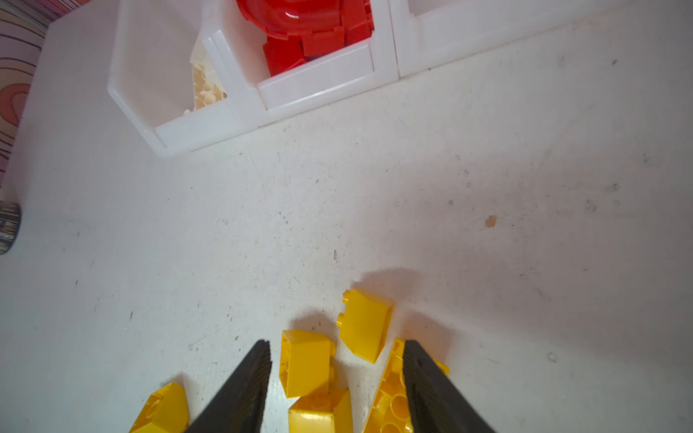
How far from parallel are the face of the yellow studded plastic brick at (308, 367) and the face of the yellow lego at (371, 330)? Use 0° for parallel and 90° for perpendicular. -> 39°
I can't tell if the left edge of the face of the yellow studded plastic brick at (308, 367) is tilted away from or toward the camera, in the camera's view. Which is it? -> toward
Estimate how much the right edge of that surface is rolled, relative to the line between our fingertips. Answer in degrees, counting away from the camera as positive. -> 16
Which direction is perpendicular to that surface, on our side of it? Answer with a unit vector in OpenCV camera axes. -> (0.33, -0.09, -0.94)
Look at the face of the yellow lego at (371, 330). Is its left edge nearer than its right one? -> no
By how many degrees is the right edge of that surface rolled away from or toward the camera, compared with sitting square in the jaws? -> toward by 23°
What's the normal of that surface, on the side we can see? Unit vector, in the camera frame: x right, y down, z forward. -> (-0.33, -0.19, -0.92)
